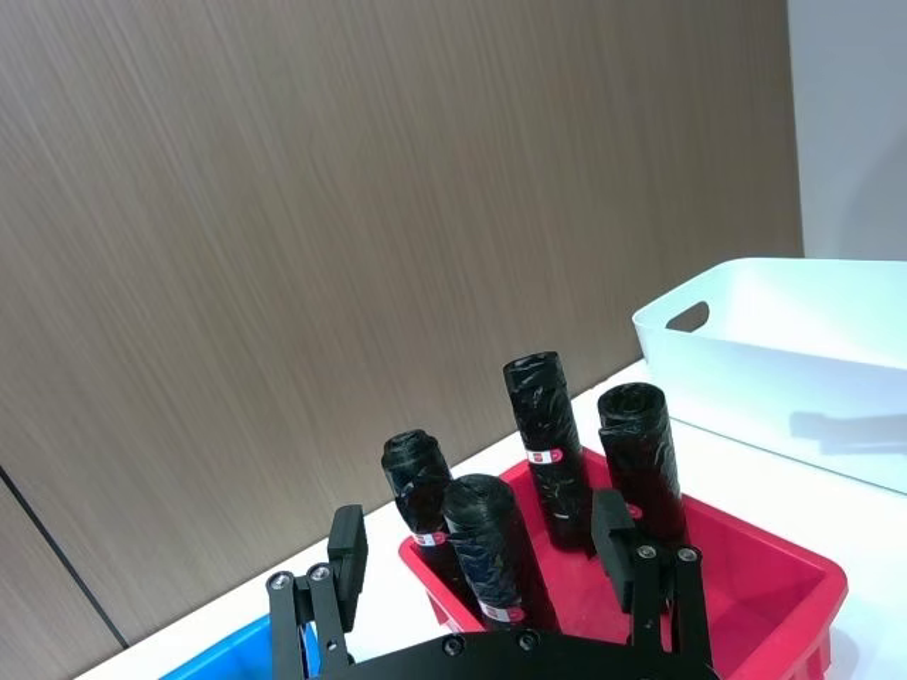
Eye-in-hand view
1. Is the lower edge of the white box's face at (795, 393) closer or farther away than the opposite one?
farther away
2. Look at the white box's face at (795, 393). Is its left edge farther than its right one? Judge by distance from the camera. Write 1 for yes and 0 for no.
1
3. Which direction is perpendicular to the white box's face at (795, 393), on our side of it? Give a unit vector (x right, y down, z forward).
[-0.80, 0.47, -0.37]
